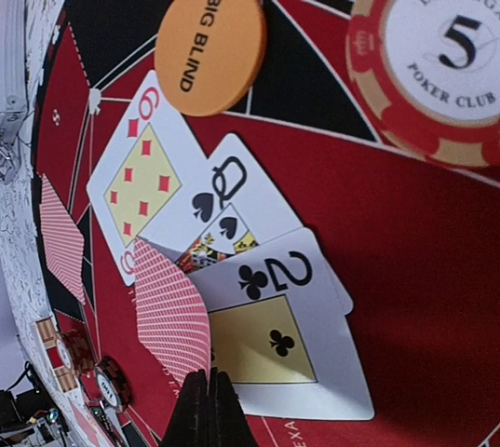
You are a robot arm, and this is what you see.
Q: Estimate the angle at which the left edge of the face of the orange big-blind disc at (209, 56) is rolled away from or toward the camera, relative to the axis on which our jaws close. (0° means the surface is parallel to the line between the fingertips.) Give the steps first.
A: Normal (right, down, forward): (-0.60, 0.19, -0.78)
Line between the fingertips: (0.99, -0.02, 0.14)
Result: away from the camera by 45 deg
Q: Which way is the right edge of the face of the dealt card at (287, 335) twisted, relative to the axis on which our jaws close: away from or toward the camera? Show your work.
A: Normal (right, down, forward): (-0.60, 0.18, -0.78)
Line between the fingertips: (0.99, -0.02, 0.14)
Result: toward the camera
